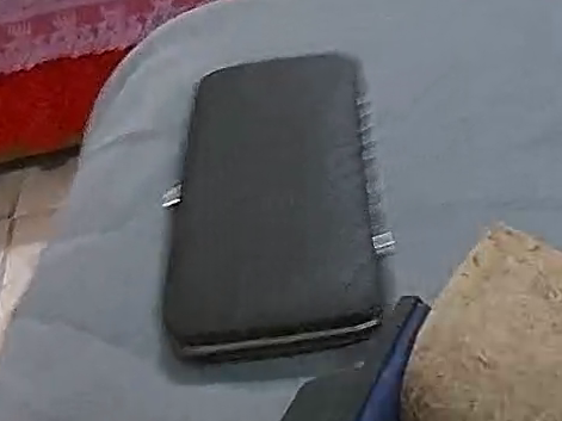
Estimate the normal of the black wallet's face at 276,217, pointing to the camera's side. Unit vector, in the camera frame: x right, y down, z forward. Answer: [-0.19, -0.70, -0.69]
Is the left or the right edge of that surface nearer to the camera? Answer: right
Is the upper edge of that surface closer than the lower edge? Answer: no
